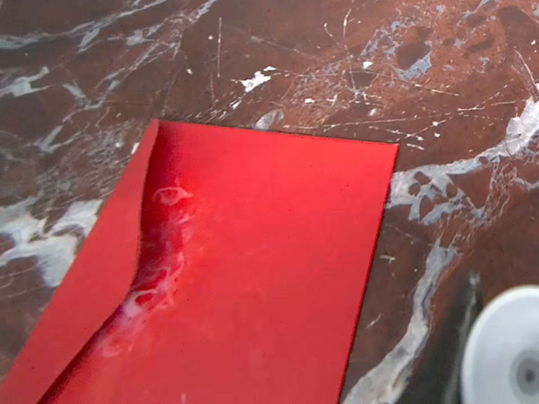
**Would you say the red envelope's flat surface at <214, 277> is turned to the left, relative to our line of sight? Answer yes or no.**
Yes.

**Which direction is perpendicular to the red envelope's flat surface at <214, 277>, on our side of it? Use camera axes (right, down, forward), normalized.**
x=-0.45, y=-0.24, z=-0.86

